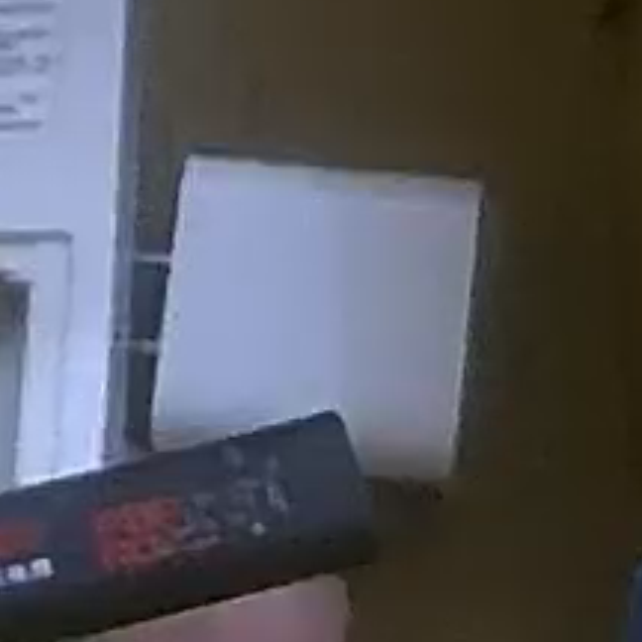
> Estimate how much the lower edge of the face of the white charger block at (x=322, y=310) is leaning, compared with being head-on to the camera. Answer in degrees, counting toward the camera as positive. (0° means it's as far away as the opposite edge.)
13
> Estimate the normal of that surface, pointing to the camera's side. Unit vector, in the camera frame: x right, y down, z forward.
x=0.01, y=-0.21, z=-0.98
